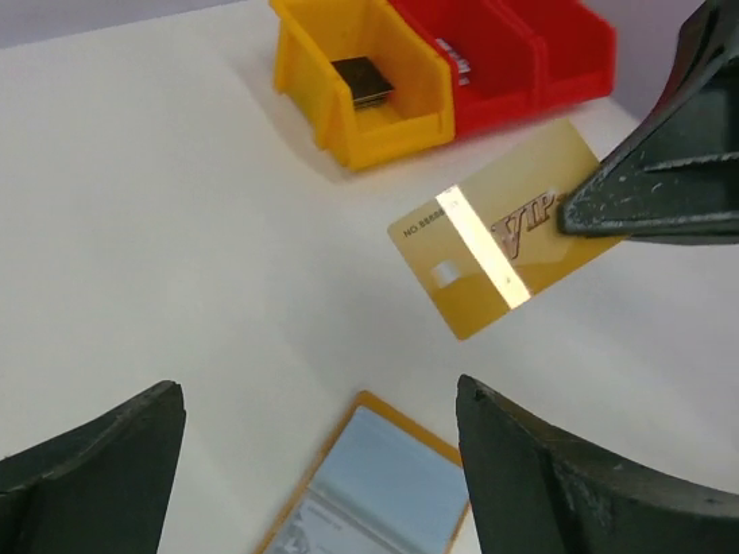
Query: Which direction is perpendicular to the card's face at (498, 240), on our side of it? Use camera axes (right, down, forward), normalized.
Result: (0.00, -0.17, -0.99)
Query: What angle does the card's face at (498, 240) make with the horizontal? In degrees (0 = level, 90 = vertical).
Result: 30°.
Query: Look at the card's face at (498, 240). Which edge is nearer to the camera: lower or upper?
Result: Lower.
